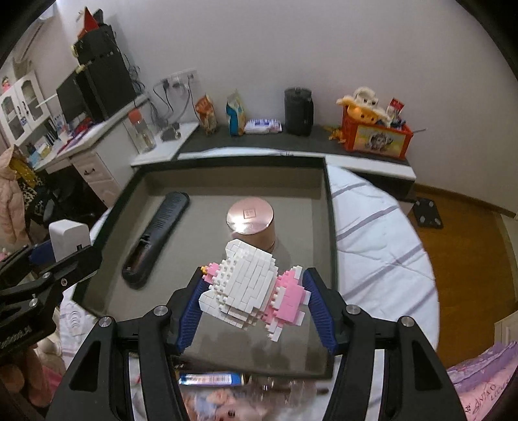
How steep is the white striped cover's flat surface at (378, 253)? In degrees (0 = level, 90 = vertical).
1°
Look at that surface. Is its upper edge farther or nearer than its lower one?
Farther
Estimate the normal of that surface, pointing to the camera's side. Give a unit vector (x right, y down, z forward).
(-0.12, -0.63, -0.77)
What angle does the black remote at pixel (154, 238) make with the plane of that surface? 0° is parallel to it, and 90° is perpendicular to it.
0°
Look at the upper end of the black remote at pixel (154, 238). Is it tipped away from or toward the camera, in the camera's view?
Away
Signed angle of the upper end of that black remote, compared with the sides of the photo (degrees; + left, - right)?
-29
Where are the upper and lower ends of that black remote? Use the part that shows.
(183, 191) and (129, 287)
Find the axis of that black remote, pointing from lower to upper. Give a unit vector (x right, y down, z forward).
(0.28, -0.76, 0.58)
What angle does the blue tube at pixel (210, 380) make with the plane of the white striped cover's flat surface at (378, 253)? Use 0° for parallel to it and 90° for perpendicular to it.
1°
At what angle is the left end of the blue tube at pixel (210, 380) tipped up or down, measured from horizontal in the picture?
1° down
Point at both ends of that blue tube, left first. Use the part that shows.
(178, 379) and (243, 378)
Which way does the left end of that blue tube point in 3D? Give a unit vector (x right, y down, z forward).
(-0.98, 0.22, -0.01)
